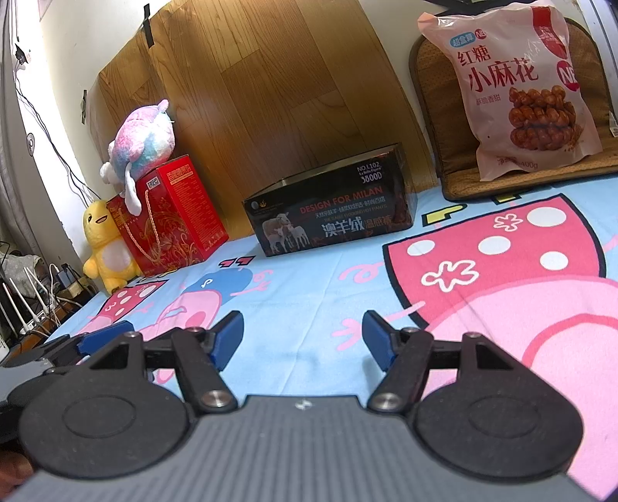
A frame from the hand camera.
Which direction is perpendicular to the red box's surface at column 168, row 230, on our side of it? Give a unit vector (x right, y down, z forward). x=-0.21, y=0.49, z=-0.85
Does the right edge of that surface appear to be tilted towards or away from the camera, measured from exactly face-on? towards
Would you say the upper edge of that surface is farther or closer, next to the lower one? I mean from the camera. closer
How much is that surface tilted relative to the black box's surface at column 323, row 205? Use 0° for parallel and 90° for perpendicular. 11 deg
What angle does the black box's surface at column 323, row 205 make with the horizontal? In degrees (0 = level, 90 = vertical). 86 deg
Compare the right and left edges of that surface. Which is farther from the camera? left
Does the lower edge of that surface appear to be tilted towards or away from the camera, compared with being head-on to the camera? away
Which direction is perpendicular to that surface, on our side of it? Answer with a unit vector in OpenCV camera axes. x=-0.39, y=0.44, z=-0.81
